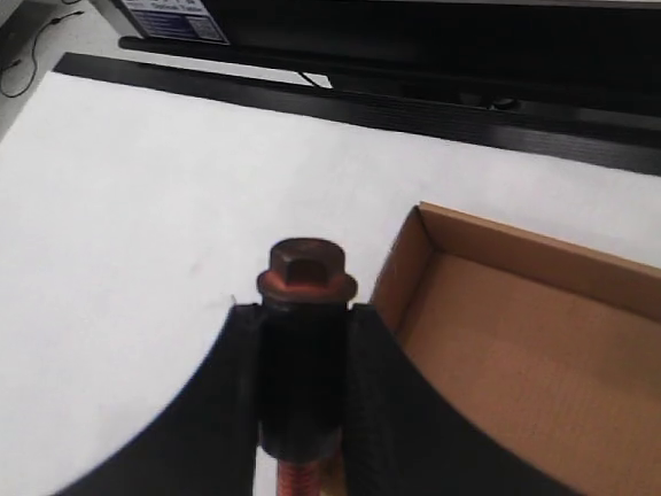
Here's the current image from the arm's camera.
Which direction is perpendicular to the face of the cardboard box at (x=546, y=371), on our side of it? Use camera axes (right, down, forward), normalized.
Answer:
x=-0.34, y=-0.44, z=-0.83
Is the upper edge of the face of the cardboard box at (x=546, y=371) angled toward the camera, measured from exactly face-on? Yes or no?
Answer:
No.
